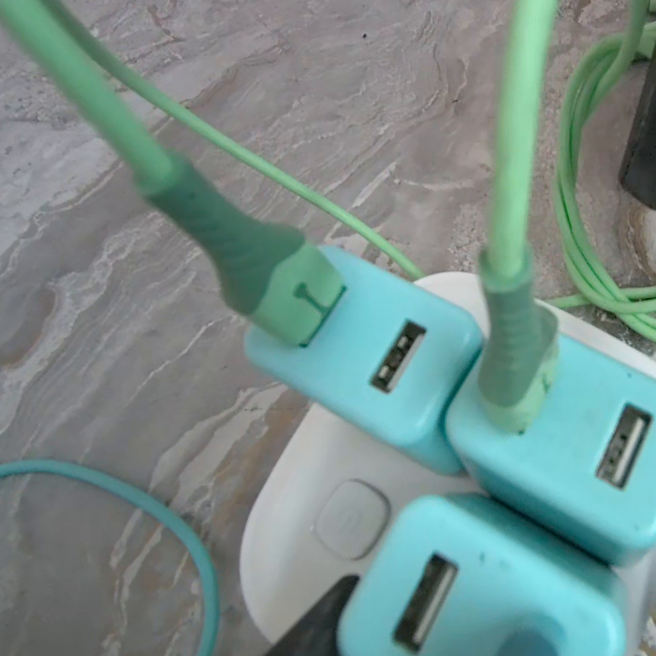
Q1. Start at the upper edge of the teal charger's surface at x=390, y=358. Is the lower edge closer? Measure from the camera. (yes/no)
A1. Yes

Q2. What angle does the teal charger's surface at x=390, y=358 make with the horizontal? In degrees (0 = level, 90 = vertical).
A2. 3 degrees

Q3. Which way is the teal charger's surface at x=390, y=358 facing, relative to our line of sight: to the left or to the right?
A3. Left

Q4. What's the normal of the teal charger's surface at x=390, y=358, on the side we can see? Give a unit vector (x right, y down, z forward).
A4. x=-0.38, y=-0.36, z=-0.85

